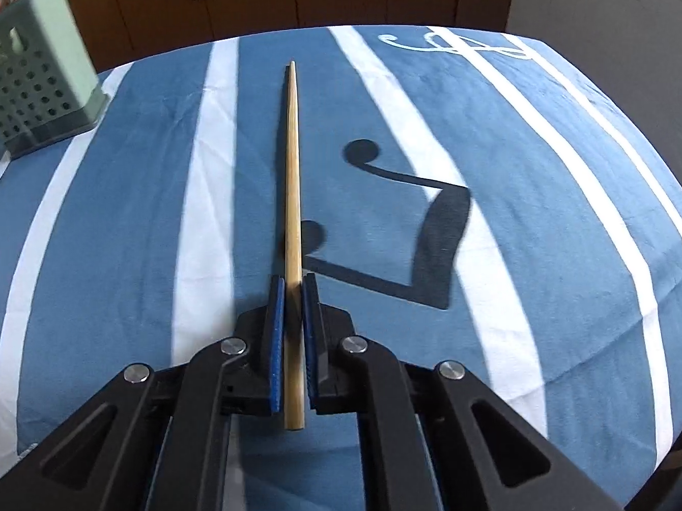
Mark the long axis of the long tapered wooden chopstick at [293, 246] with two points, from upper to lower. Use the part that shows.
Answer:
[292, 61] and [294, 429]
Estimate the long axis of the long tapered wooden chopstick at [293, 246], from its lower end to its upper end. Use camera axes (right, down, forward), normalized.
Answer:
(-0.09, -0.85, 0.52)
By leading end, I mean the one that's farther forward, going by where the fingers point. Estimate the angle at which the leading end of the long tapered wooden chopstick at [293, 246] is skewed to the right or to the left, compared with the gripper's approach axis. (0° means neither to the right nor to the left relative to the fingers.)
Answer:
left by 1 deg
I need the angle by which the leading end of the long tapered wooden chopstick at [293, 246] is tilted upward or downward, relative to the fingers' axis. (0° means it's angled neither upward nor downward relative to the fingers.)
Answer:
up by 34 deg
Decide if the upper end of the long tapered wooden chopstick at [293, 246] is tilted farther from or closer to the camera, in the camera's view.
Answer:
farther
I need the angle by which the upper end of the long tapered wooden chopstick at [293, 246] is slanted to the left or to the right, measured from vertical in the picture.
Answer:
0 deg
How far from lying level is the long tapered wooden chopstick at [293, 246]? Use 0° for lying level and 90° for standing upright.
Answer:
2 deg
